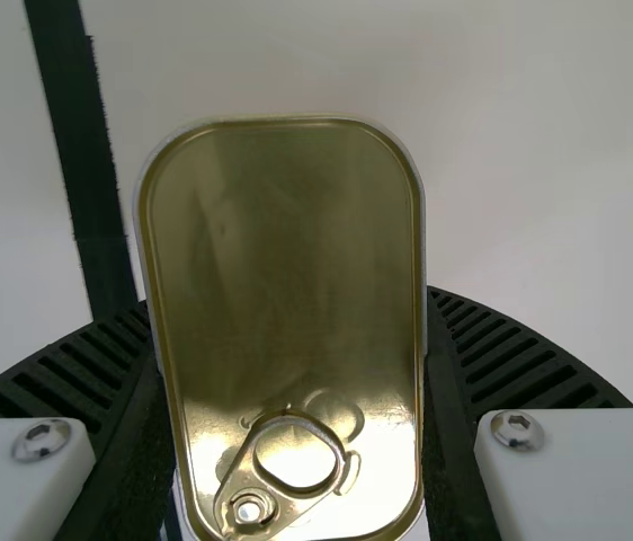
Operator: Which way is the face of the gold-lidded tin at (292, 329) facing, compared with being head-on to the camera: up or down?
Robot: down
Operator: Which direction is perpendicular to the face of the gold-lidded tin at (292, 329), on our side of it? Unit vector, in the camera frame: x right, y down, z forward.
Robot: (0.04, 0.11, -0.99)
